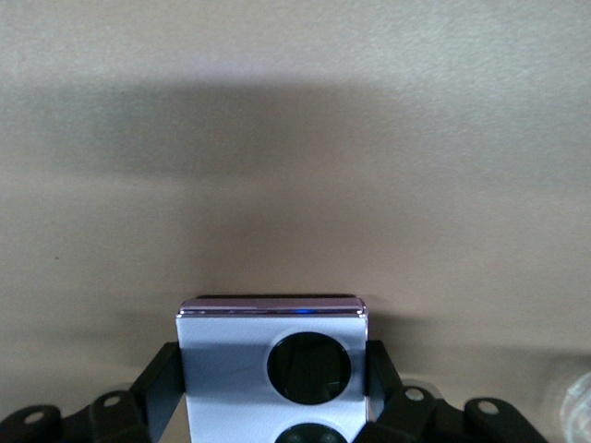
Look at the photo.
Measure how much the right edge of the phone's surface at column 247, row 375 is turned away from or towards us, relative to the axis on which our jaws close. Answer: 6 deg towards
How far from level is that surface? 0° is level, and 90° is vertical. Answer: 10 deg
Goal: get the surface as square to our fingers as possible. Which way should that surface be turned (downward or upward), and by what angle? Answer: Turn it 3 deg up
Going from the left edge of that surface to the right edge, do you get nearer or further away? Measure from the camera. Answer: Nearer
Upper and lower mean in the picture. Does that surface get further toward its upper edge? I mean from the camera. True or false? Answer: False
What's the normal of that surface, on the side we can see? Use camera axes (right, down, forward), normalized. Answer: x=-0.11, y=0.16, z=-0.98
